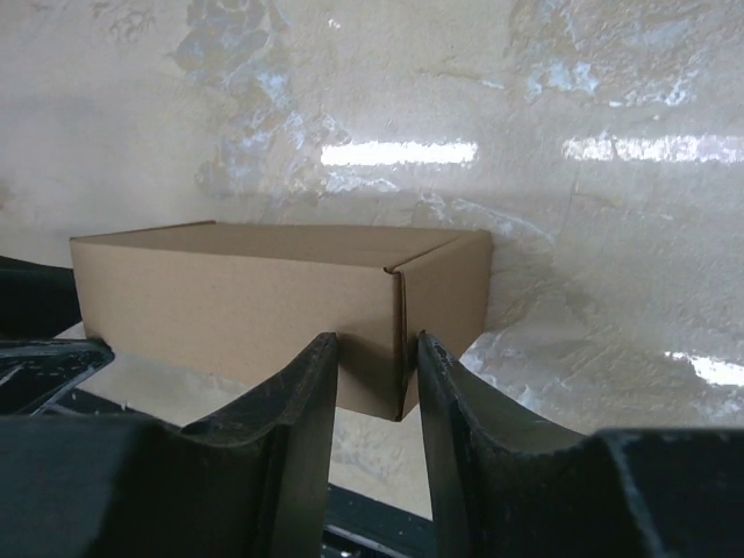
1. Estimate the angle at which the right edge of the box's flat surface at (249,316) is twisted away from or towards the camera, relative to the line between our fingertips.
29 deg towards
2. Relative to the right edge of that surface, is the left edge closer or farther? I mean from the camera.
Farther
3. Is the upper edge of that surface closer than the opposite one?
Yes
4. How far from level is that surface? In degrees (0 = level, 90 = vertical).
5 deg
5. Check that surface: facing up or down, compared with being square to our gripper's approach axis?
Up
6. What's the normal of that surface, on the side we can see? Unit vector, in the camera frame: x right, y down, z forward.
(-0.51, 0.19, -0.84)
